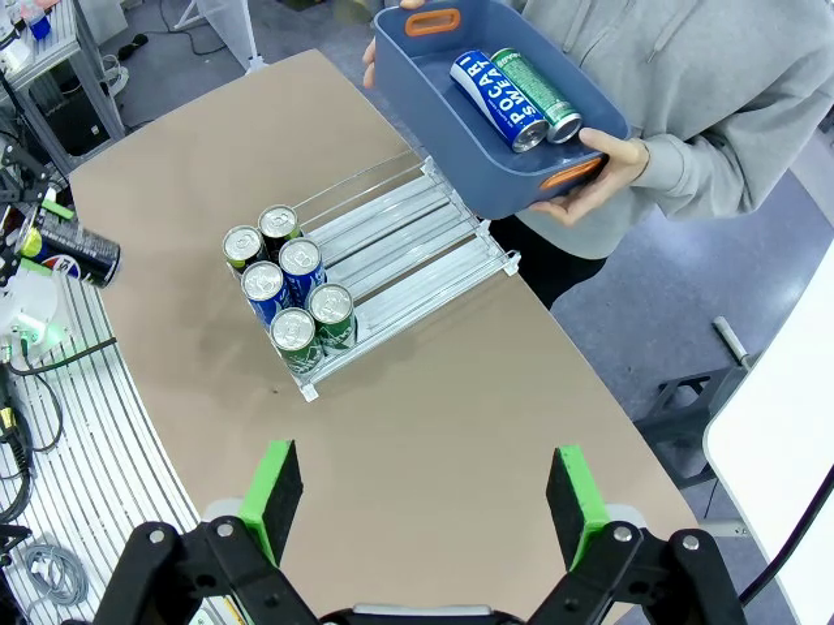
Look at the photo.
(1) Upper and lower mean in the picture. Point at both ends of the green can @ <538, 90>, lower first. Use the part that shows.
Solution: <575, 133> and <499, 49>
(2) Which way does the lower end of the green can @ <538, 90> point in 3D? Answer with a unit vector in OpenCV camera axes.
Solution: x=0.48, y=0.84, z=-0.25
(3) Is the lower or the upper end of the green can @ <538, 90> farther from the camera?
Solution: Upper
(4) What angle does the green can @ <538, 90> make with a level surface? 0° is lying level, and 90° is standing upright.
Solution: 2 degrees
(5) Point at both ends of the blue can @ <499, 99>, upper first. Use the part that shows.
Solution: <458, 57> and <539, 143>
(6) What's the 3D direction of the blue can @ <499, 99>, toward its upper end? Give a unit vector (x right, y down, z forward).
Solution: x=-0.52, y=-0.82, z=0.26
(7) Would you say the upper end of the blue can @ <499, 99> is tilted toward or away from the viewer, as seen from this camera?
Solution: Away
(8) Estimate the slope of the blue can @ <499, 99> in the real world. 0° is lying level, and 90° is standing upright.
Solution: 1 degree
